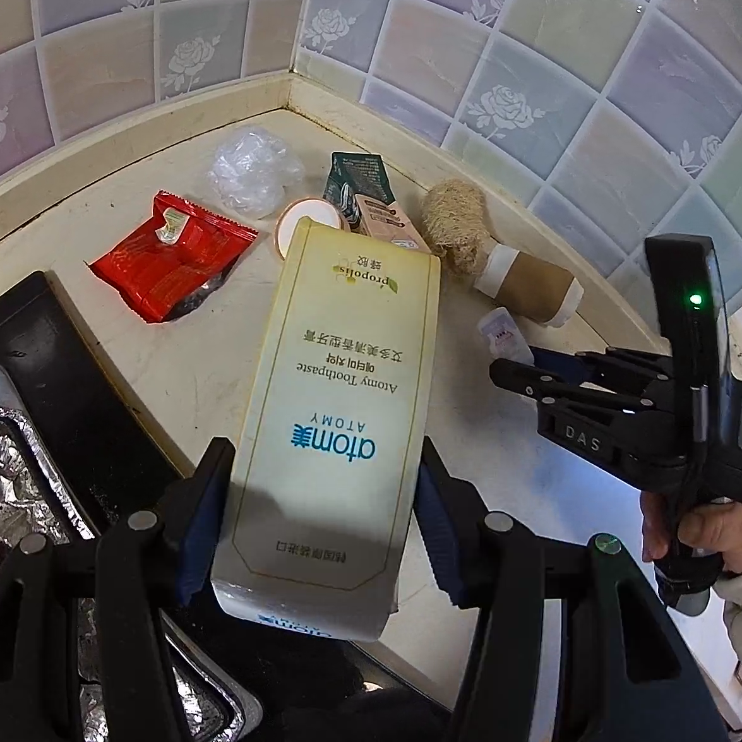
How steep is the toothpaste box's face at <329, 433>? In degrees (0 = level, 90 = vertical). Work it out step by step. Normal (right, down, forward): (0.23, -0.24, -0.94)
Up: (0.32, -0.46, -0.83)
Result: 15 deg
